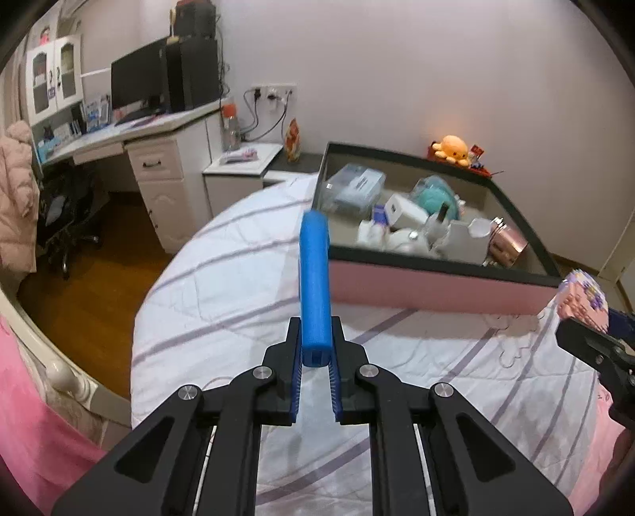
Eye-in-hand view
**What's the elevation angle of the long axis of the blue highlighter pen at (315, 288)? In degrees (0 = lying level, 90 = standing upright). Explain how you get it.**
Ends: upper (313, 209); lower (317, 367)
Axis, lower to upper (right, down, forward): [-0.02, -0.76, 0.65]
Up: [0.08, -0.71, -0.70]
Result: 5 degrees

